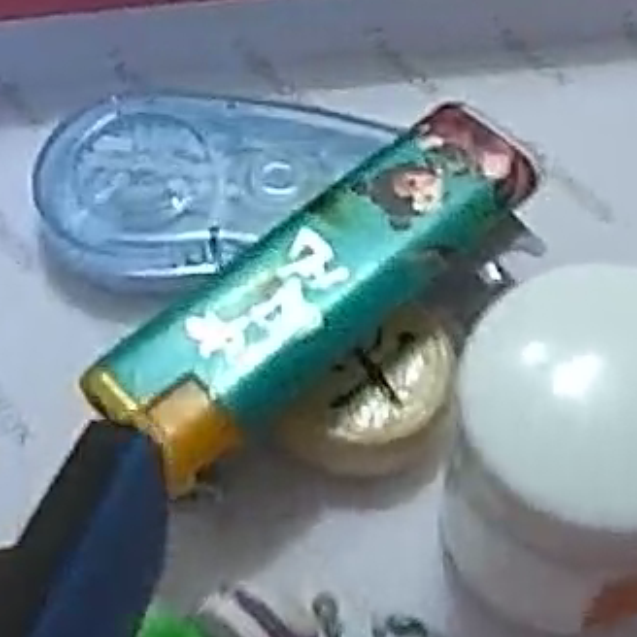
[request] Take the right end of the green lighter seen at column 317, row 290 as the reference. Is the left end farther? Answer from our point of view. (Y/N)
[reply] N
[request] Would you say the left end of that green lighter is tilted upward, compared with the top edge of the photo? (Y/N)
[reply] N
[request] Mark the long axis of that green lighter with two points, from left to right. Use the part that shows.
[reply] column 119, row 445 and column 516, row 134
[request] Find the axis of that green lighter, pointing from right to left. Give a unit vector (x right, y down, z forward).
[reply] (-0.73, 0.58, -0.35)
